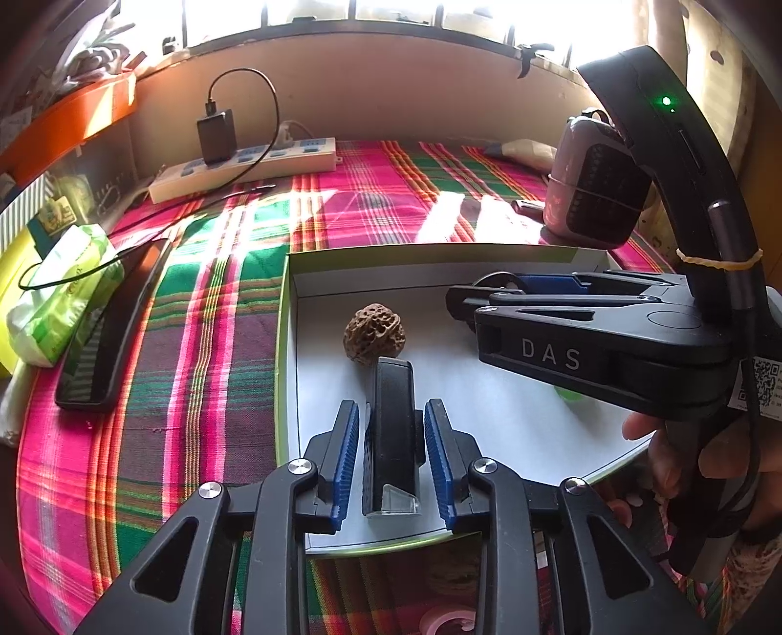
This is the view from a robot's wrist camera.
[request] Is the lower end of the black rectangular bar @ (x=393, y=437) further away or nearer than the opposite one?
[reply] Nearer.
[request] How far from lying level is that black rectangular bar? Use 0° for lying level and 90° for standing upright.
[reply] 1°.
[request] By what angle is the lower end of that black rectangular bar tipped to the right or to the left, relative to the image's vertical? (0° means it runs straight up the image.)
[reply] 1° left.
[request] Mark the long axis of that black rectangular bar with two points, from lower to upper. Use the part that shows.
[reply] (x=392, y=516) and (x=394, y=357)
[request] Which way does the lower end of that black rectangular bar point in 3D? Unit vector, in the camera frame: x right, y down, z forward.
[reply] x=-0.02, y=0.74, z=-0.67
